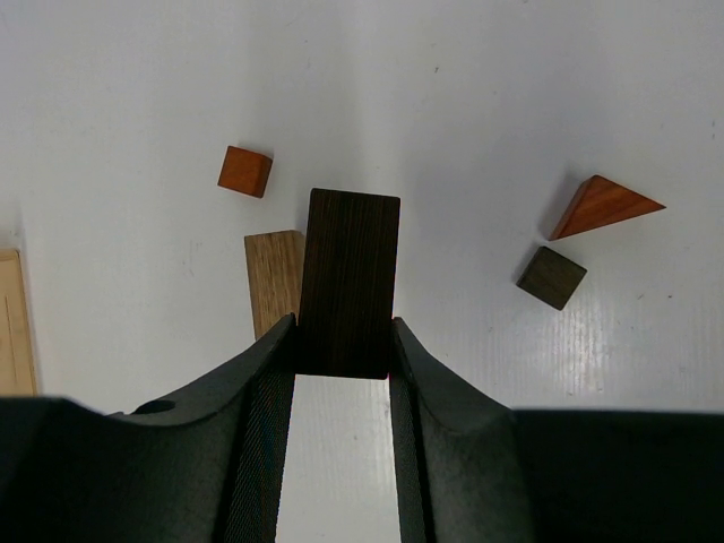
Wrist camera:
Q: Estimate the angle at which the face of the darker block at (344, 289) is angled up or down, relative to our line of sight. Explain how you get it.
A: Normal (right, down, forward): (0.04, -0.12, -0.99)
Result: Up by 5 degrees
